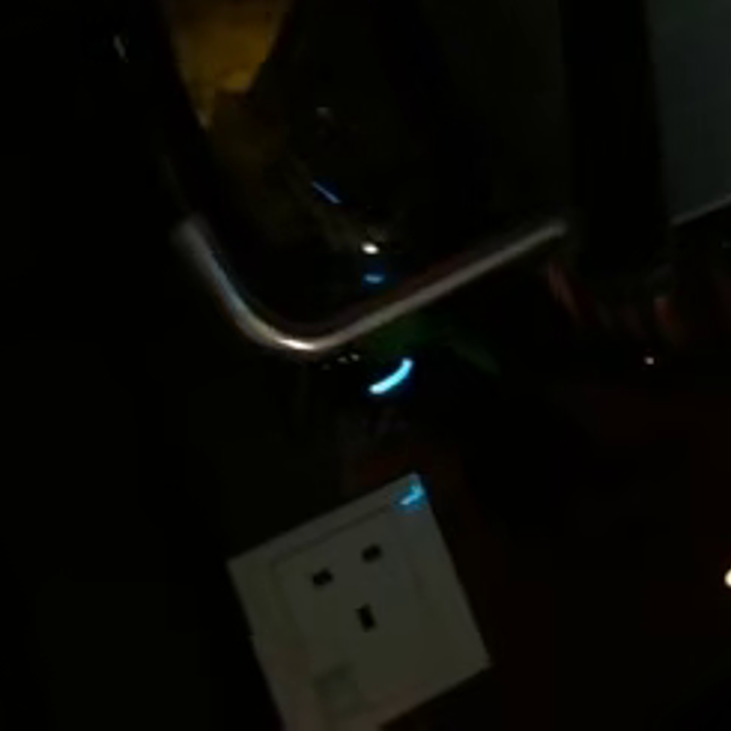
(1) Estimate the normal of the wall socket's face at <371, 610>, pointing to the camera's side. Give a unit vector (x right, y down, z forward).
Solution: (0.16, 0.06, -0.98)
